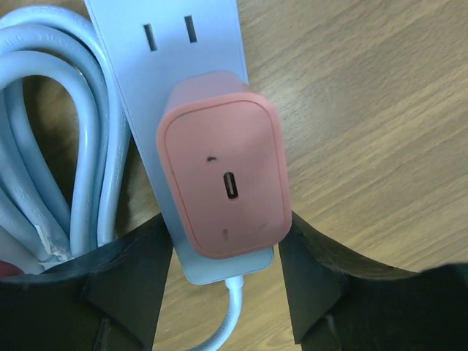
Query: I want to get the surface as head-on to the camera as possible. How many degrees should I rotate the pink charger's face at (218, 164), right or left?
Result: Turn it left by 2°.
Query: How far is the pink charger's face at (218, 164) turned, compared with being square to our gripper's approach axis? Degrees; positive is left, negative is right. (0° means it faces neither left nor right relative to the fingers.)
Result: -6
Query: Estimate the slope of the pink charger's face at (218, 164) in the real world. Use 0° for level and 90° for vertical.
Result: 5°.
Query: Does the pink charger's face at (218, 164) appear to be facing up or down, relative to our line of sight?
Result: Down.
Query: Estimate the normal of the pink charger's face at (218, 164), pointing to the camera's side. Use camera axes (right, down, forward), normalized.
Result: [0.09, 0.42, -0.90]
